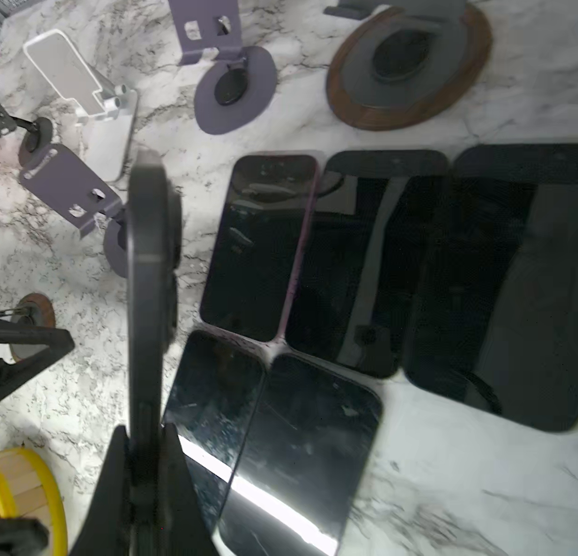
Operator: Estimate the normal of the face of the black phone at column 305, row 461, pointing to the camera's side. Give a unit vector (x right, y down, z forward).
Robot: [-0.19, -0.14, -0.97]
